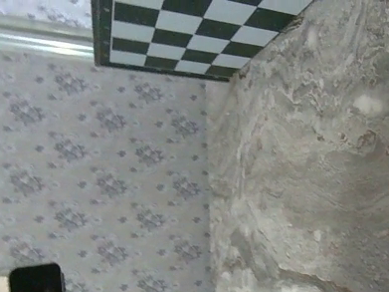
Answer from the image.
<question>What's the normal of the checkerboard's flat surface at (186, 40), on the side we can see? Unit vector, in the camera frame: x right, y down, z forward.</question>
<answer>[0.00, 0.99, -0.14]</answer>
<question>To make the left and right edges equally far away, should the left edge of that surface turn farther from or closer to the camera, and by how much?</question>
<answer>turn it 3 degrees closer to the camera</answer>
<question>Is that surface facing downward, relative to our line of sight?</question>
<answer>yes</answer>
